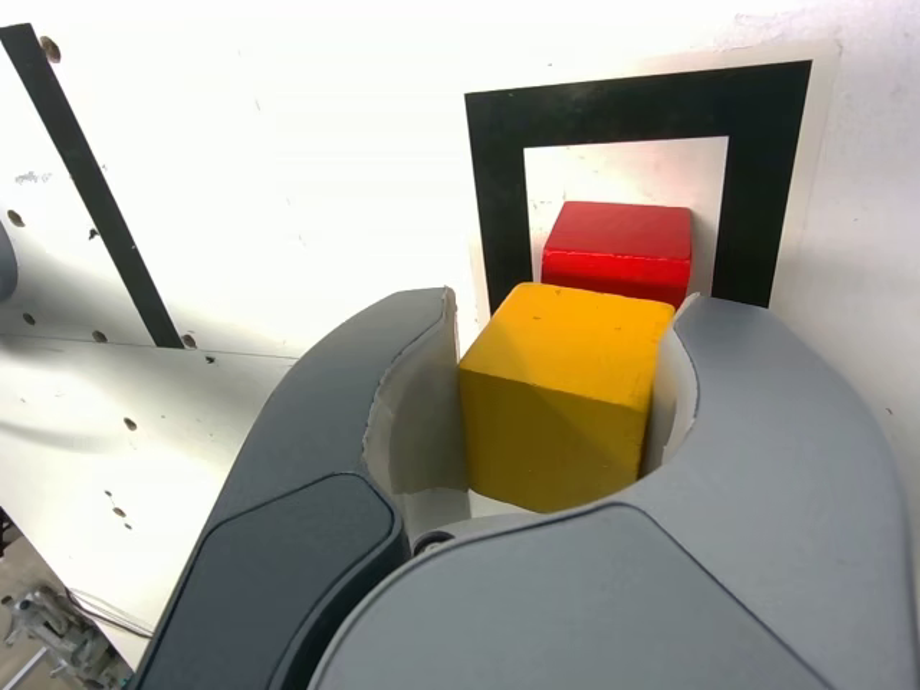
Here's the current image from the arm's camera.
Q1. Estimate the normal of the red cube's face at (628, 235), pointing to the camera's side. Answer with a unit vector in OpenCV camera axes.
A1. x=-0.04, y=-0.85, z=-0.53

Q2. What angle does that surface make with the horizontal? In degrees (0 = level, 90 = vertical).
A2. 89°.

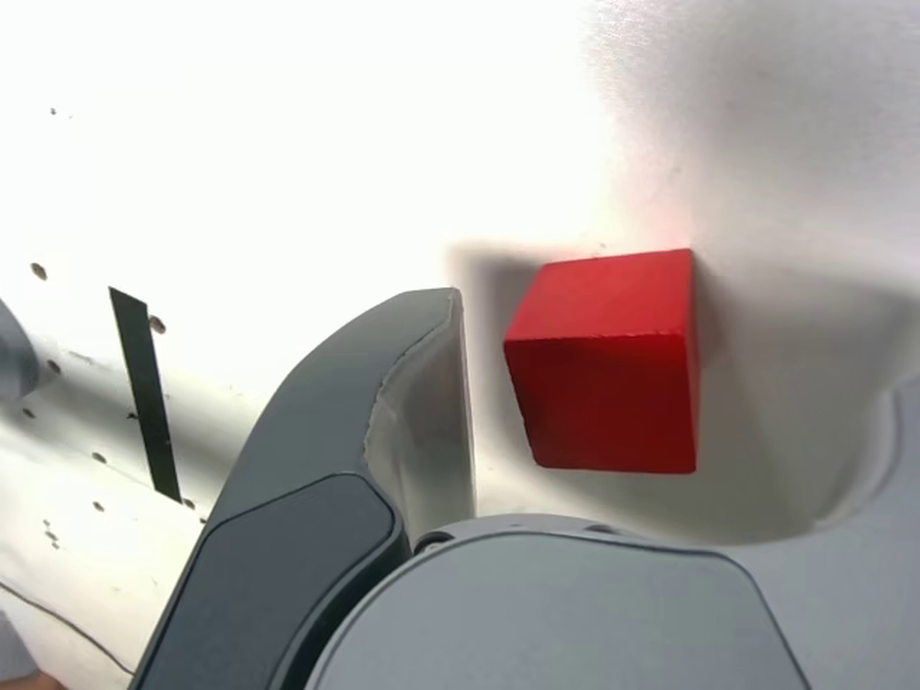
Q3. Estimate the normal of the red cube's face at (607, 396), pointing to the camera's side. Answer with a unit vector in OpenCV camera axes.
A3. x=-0.36, y=0.52, z=-0.77

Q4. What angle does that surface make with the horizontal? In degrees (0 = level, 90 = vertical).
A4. 1°.

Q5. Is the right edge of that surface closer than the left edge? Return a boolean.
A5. True

